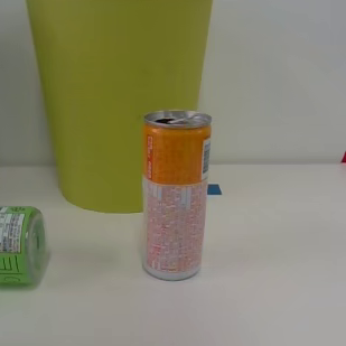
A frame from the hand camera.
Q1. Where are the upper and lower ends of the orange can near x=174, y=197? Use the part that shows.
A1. x=178, y=110 and x=171, y=279

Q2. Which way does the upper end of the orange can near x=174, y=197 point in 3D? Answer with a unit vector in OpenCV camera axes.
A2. [0.03, -0.94, -0.33]

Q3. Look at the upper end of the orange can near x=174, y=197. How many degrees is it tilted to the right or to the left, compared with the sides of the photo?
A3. Right by 2°.

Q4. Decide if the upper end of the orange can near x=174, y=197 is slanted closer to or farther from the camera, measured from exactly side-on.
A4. Closer.

